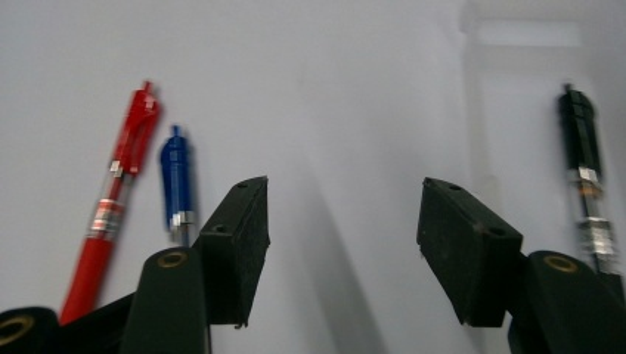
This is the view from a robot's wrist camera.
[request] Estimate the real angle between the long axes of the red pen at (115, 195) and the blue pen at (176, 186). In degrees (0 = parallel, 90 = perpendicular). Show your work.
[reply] Ends: upper (153, 84); lower (71, 324)
Axis, lower to upper (right, down, forward): (0.10, -0.92, 0.37)
Other ends: upper (171, 126); lower (182, 246)
Other axis, lower to upper: (-0.23, -0.91, 0.35)
Result: 19°
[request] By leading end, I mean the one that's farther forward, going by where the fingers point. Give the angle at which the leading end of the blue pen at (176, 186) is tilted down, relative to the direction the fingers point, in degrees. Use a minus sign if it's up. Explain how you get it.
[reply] Ends: upper (171, 126); lower (182, 246)
Axis, lower to upper (right, down, forward): (-0.23, -0.91, 0.35)
Fingers: (-0.01, -0.29, 0.96)
Result: -52
